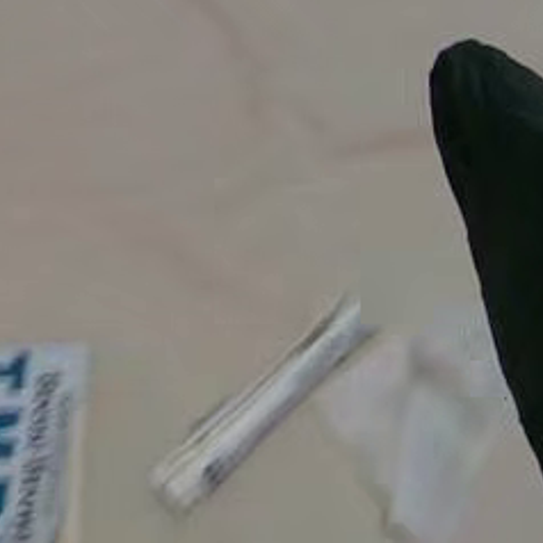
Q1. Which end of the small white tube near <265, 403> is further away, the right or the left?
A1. Right.

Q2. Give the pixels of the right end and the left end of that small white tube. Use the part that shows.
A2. <364, 310> and <162, 499>

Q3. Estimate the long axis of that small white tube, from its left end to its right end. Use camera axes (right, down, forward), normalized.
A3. x=0.72, y=-0.62, z=0.33

